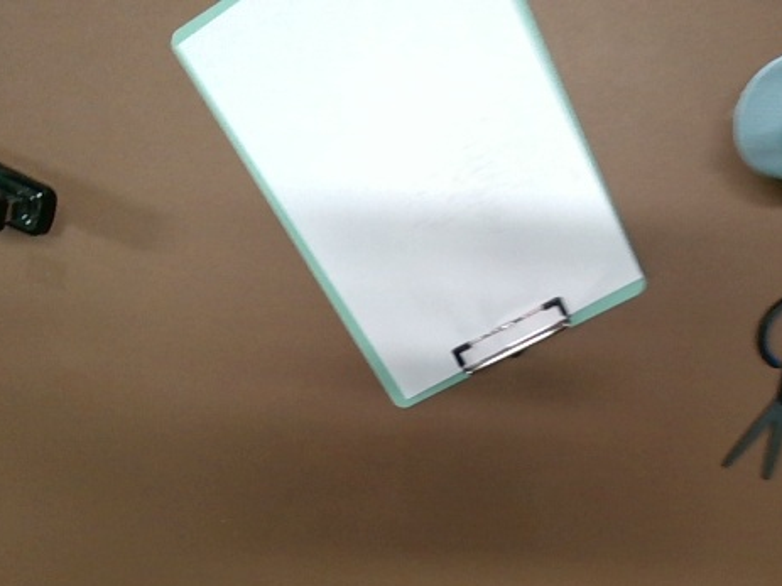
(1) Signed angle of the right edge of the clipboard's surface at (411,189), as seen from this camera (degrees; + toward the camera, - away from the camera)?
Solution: 6
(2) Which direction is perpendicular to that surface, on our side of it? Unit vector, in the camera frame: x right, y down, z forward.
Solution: x=-0.14, y=0.23, z=-0.96
